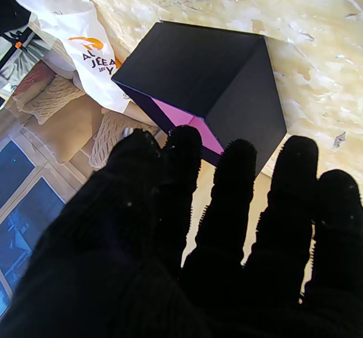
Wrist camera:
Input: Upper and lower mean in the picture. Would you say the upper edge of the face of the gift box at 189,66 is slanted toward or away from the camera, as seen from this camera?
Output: Away from the camera
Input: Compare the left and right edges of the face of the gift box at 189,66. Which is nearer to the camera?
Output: The right edge
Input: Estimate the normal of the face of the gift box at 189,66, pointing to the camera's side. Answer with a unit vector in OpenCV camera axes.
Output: (-0.44, -0.42, -0.79)
